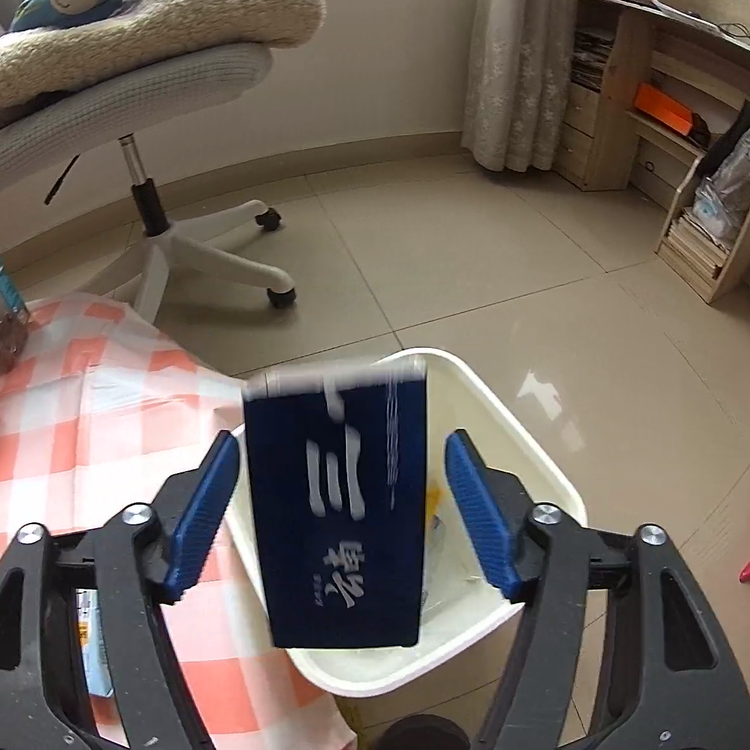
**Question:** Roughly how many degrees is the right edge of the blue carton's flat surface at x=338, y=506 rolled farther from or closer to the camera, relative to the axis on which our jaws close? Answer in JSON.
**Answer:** {"direction": "closer", "degrees": 2}

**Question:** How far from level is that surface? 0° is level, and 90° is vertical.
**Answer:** 31°

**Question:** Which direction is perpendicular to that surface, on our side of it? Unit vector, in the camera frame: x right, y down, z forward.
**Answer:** (0.04, -0.10, -0.99)

